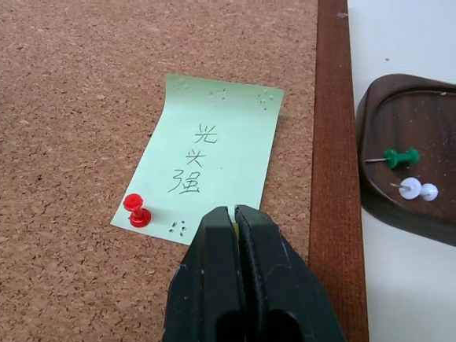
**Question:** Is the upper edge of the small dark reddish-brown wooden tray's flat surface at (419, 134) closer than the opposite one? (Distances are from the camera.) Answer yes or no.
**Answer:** No.

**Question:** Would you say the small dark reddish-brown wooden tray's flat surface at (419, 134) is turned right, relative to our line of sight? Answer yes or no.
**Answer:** Yes.

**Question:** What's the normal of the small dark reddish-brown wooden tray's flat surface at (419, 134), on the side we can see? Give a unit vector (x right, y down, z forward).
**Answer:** (0.10, -0.61, -0.79)

